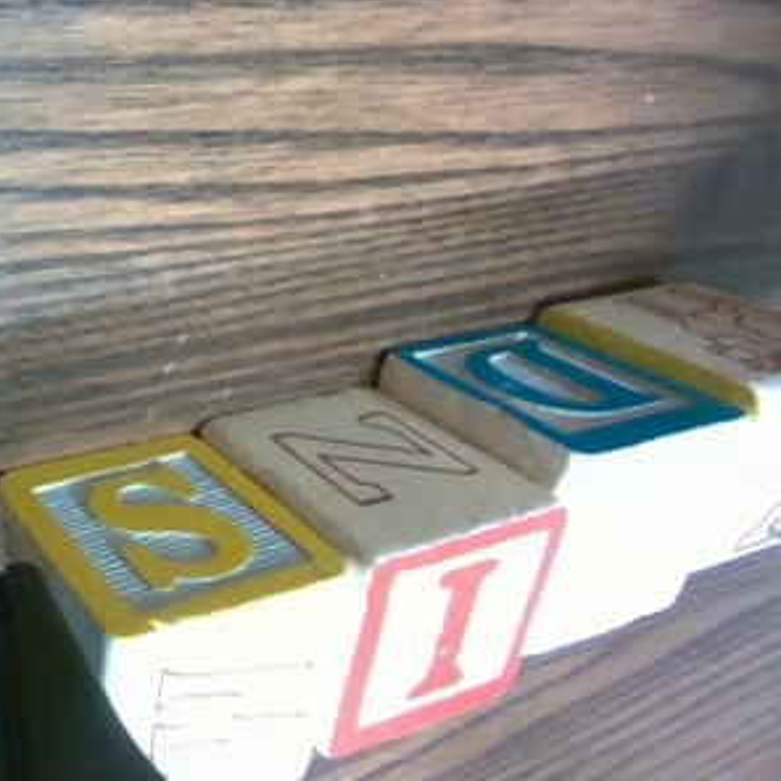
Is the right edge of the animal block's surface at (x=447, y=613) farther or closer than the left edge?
farther

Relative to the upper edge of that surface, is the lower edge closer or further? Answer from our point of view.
further

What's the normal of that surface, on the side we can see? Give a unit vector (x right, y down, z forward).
x=0.68, y=0.42, z=-0.60

